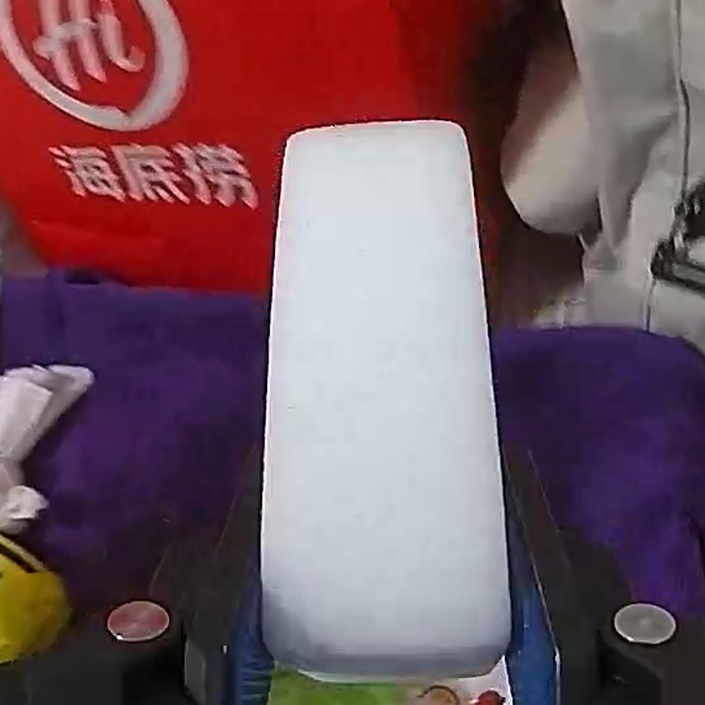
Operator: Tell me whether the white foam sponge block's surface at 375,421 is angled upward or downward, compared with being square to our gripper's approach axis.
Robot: Up
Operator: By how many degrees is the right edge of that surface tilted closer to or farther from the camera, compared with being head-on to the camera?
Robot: Closer by 4 degrees
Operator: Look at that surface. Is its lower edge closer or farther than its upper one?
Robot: Closer
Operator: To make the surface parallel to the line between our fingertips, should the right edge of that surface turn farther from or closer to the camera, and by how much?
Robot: Turn it farther from the camera by 3 degrees
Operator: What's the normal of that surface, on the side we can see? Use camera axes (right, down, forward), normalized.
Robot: (-0.10, -0.40, -0.91)
